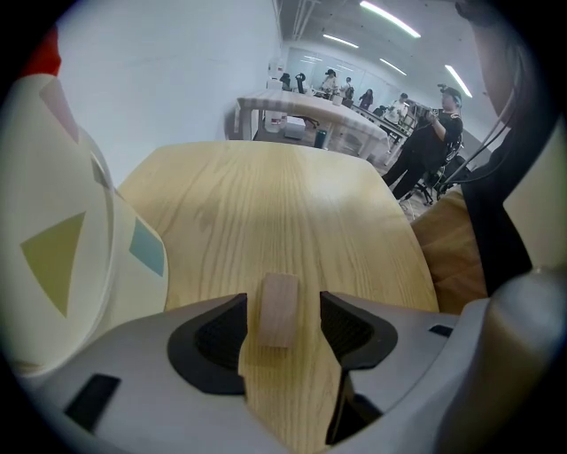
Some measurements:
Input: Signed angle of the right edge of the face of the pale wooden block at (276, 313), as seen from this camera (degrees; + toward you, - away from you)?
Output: -4
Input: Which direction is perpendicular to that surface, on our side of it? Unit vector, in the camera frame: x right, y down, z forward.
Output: (0.11, -0.54, -0.83)
